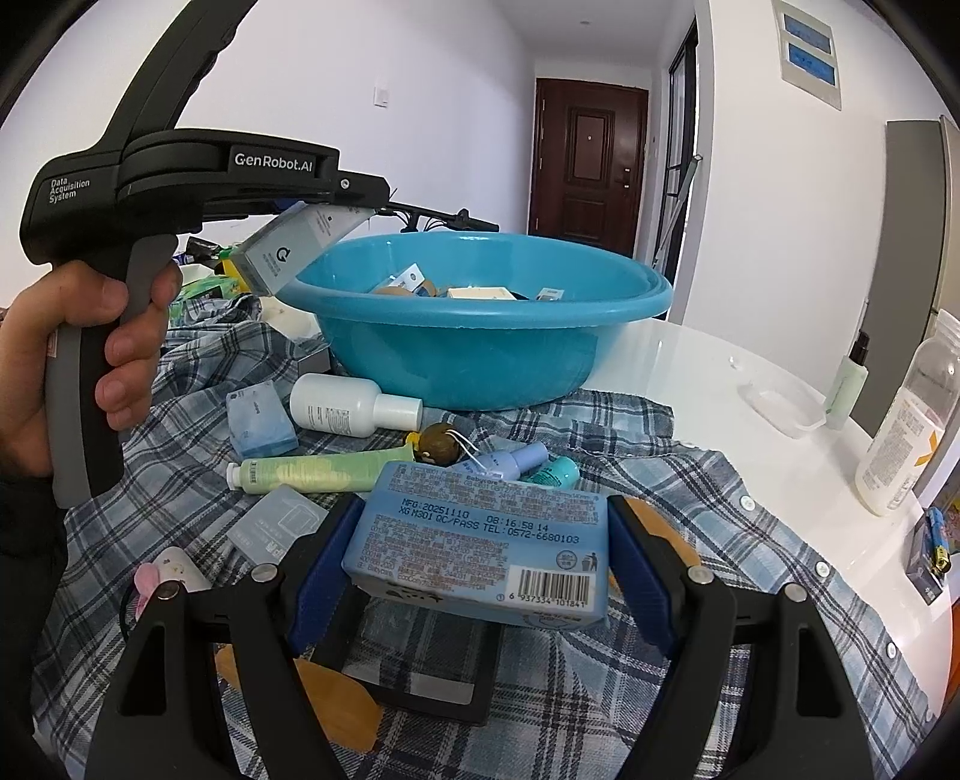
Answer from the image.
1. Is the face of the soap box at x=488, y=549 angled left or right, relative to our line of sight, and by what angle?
3° right
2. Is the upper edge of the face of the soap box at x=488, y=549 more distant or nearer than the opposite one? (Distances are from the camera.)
More distant
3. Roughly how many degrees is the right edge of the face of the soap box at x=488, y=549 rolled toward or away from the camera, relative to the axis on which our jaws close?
1° away from the camera
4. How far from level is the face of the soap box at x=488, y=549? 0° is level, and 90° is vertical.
13°
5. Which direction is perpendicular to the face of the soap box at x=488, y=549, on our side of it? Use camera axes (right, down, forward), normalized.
[0.02, -0.72, -0.69]
